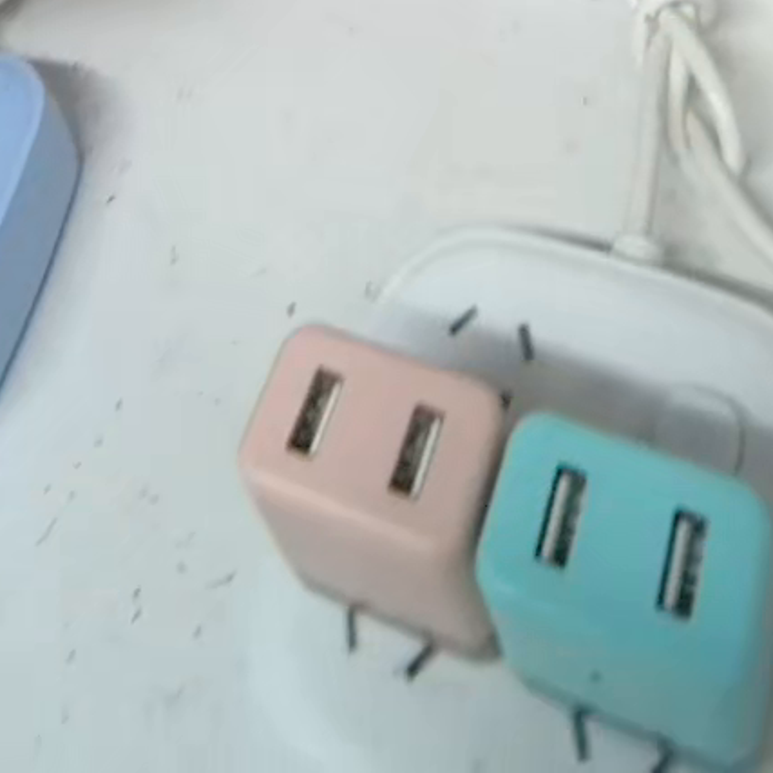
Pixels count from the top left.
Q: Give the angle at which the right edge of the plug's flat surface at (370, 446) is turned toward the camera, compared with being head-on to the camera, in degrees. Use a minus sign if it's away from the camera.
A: 14
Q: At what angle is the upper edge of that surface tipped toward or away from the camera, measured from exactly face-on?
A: away by 22 degrees
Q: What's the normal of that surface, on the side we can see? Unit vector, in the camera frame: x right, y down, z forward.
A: [-0.22, -0.39, -0.89]
